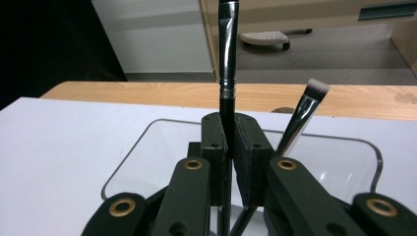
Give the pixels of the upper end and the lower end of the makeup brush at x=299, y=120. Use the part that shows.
x=321, y=81 and x=279, y=156
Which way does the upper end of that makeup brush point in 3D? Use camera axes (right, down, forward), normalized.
x=0.25, y=-0.83, z=-0.50
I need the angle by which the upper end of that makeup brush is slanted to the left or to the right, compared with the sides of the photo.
29° right.
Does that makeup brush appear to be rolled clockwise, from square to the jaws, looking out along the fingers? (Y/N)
Y
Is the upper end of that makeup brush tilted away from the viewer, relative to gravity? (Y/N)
Y
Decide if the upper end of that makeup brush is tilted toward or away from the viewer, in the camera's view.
Toward.
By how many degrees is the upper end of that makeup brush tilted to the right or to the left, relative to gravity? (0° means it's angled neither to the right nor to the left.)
21° right.
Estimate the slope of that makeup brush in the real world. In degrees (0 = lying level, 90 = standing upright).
63°.
